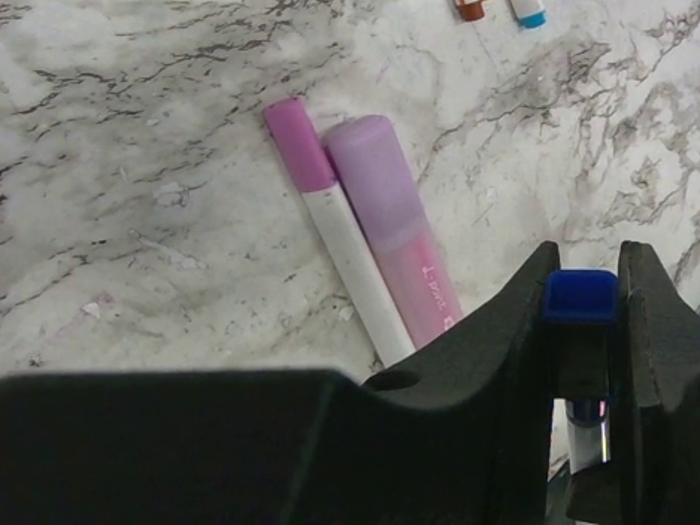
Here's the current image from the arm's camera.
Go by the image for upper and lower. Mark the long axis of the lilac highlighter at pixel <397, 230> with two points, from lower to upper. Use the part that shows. <437, 339> and <357, 119>
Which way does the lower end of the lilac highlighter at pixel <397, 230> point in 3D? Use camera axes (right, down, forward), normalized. x=0.33, y=0.83, z=0.45
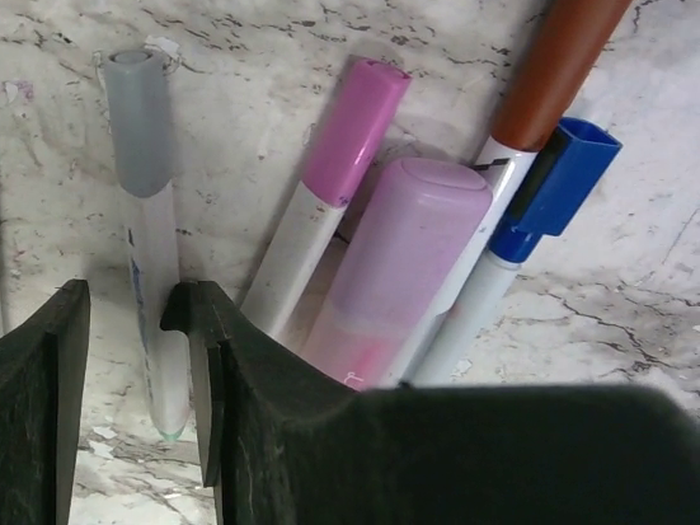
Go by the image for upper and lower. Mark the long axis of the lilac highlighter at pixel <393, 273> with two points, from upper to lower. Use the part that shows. <443, 159> and <344, 384>
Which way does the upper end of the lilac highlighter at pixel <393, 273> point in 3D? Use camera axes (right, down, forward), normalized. x=0.28, y=-0.76, z=-0.59
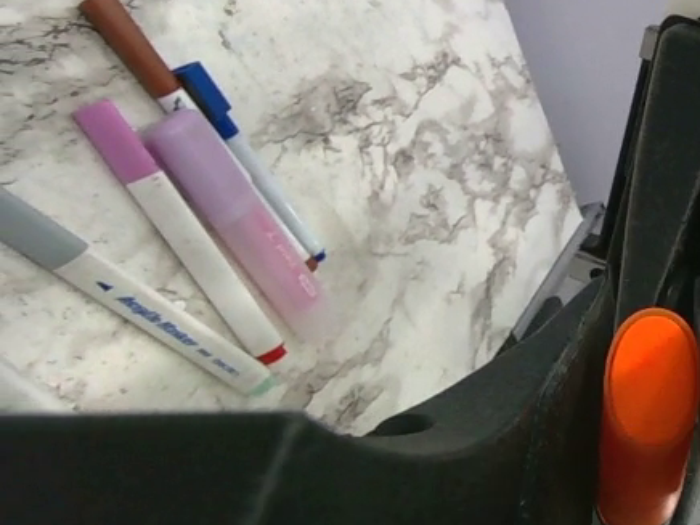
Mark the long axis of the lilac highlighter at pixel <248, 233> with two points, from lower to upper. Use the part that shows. <327, 338> and <161, 117>
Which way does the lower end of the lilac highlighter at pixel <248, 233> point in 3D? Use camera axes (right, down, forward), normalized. x=0.47, y=0.77, z=0.43
